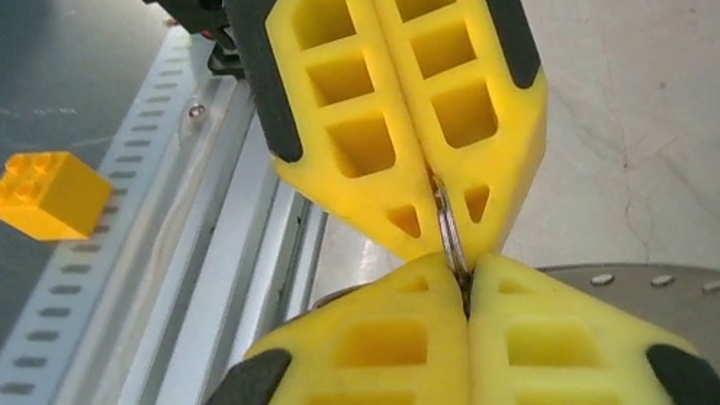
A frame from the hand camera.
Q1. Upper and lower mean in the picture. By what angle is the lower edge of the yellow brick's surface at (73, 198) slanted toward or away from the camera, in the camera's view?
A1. 3° away from the camera

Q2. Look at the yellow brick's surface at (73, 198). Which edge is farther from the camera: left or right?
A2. the right edge

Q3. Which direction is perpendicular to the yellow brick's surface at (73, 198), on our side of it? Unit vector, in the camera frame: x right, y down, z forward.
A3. (0.93, 0.01, -0.36)

